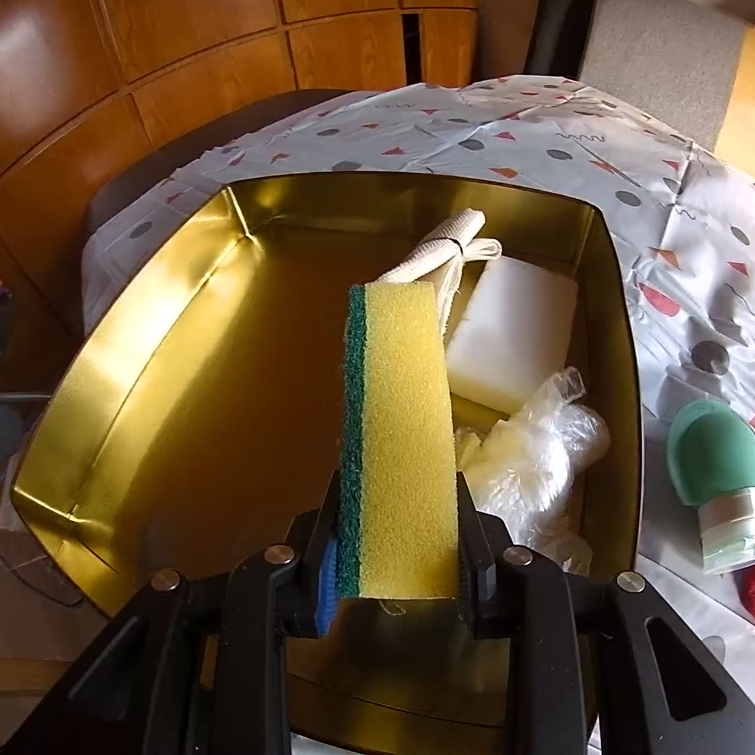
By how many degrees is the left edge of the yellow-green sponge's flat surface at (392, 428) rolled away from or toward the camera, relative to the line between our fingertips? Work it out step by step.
Normal (right, down, forward): (-0.08, -0.50, -0.87)
Line between the fingertips: (1.00, 0.00, -0.04)
Result: 2 degrees away
